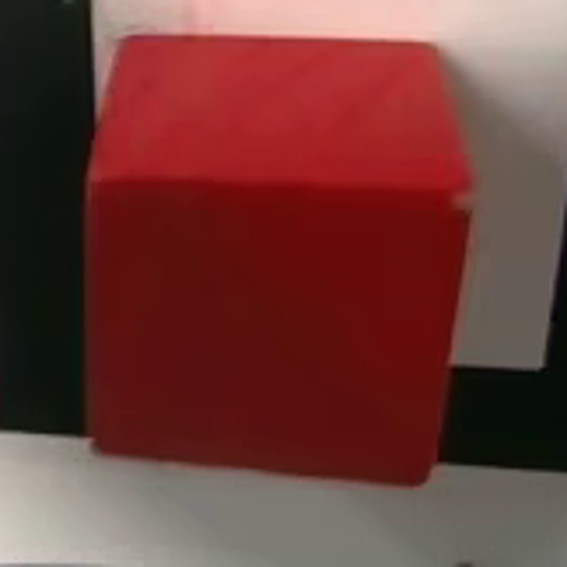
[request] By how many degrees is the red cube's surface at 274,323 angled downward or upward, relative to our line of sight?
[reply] downward by 32 degrees
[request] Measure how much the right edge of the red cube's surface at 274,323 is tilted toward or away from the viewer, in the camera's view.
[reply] 0 degrees
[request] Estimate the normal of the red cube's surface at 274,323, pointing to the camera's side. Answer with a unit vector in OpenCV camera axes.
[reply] [0.01, 0.51, -0.86]
